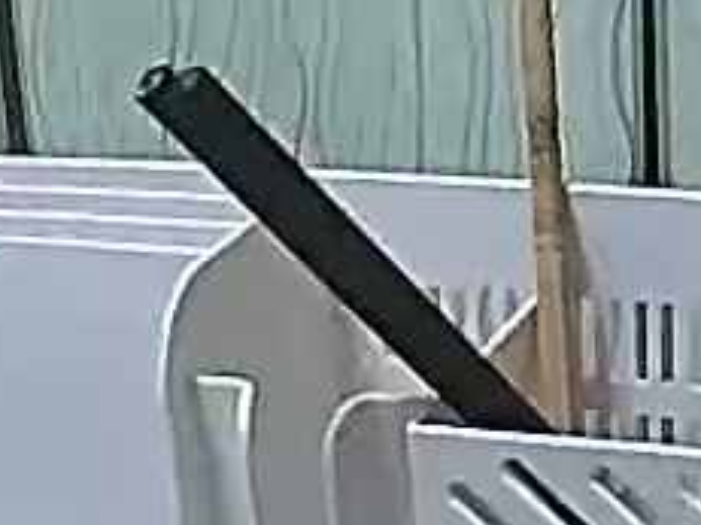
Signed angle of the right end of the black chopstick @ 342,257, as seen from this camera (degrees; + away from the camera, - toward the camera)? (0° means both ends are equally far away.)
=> 26
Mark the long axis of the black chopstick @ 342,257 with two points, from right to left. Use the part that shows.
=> 532,447 and 152,69
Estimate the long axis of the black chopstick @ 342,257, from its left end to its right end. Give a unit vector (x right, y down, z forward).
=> [0.64, 0.64, 0.43]
